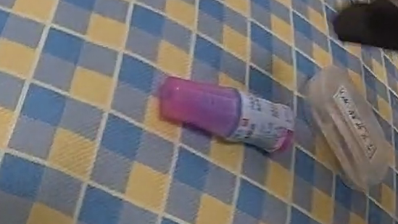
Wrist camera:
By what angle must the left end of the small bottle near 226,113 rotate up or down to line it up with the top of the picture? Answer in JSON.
{"turn": "down", "degrees": 15}

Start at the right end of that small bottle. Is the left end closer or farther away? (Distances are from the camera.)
closer

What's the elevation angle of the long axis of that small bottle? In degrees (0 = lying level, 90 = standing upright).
7 degrees

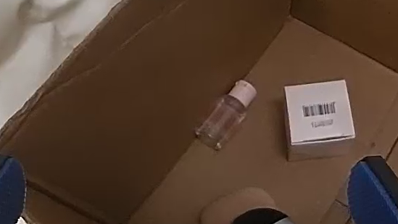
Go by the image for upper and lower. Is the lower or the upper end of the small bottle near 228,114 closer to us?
lower

